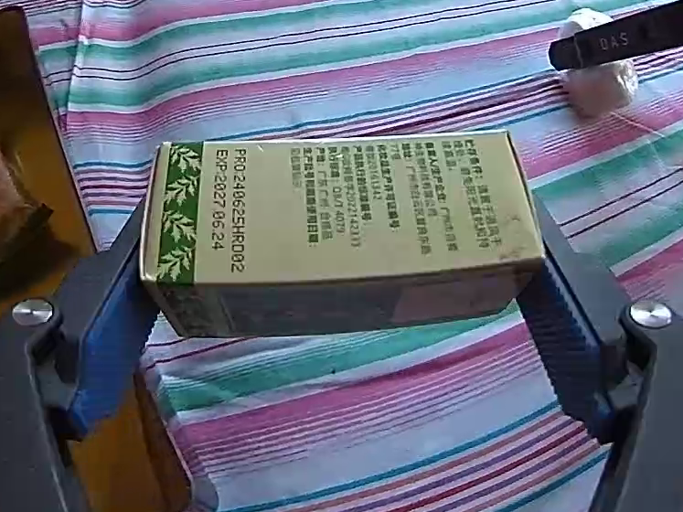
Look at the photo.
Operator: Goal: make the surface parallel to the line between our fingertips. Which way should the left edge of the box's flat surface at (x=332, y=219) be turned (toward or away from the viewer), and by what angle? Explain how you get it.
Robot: Normal (right, down, forward): [0.03, -0.42, -0.91]
Line between the fingertips: [1.00, 0.00, 0.02]
Result: Turn it 1 deg away from the viewer
